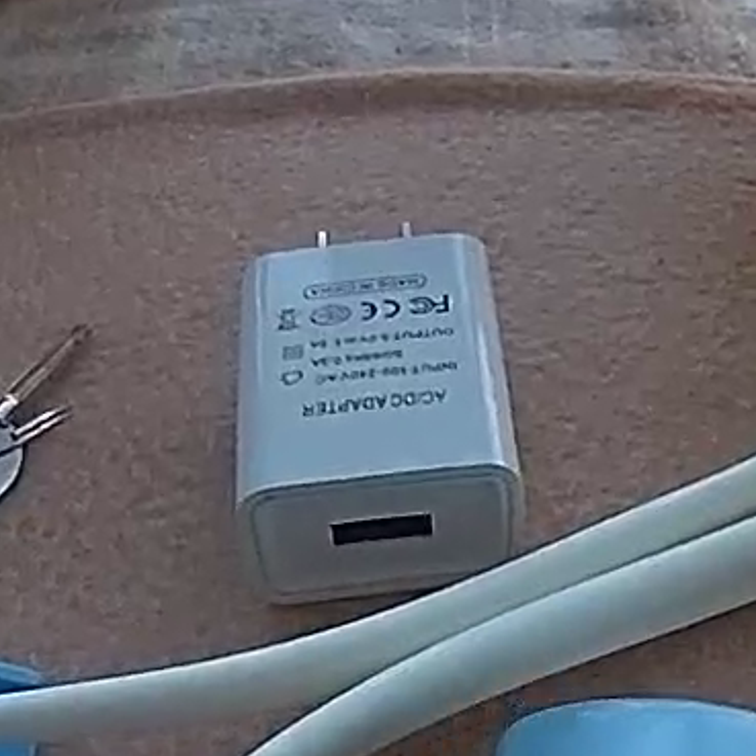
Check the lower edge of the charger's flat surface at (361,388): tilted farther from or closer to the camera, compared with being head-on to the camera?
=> Closer.
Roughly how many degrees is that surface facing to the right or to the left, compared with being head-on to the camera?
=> 7° left.
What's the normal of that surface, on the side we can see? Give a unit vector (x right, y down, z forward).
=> [-0.07, -0.72, -0.69]
